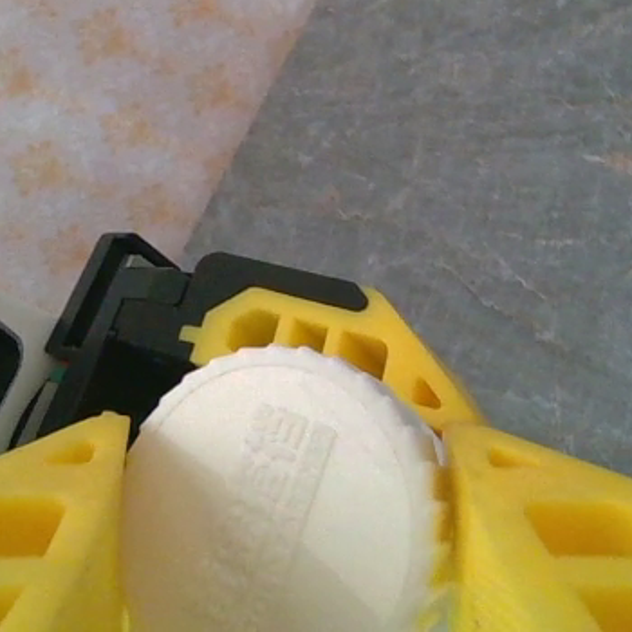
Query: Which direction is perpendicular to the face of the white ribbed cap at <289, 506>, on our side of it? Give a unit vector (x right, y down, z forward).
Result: (-0.12, -0.24, -0.96)
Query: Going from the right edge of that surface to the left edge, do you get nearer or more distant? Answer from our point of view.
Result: More distant.
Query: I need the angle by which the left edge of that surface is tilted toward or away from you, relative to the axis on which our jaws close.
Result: Away by 8°.
